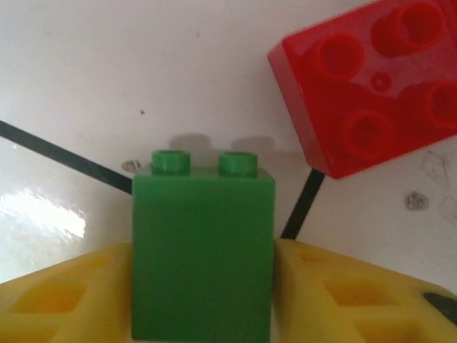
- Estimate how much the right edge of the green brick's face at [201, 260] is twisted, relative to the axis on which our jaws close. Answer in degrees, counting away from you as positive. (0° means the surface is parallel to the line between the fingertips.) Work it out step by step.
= Normal (right, down, forward): [0.08, 0.15, -0.99]
Line between the fingertips: [1.00, -0.02, 0.08]
Result: 0
